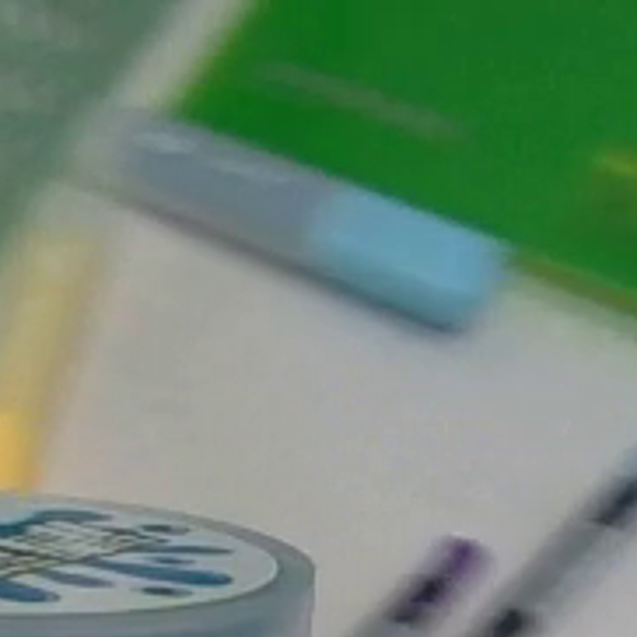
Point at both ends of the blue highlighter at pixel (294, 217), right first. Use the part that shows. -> (493, 296) and (95, 139)
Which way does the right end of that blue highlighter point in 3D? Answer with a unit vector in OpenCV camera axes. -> [0.90, 0.38, -0.22]
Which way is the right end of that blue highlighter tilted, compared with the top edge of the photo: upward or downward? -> Downward
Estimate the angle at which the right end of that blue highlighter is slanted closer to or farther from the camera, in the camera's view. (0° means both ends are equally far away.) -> Closer to the camera by 15 degrees
